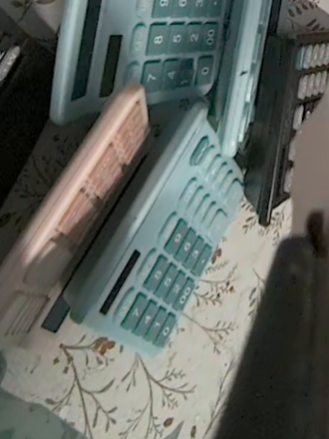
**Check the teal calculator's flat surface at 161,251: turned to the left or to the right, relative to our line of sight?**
to the right

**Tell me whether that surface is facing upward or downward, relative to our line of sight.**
downward

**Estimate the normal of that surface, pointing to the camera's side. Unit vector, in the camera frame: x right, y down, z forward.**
x=0.77, y=0.43, z=-0.47

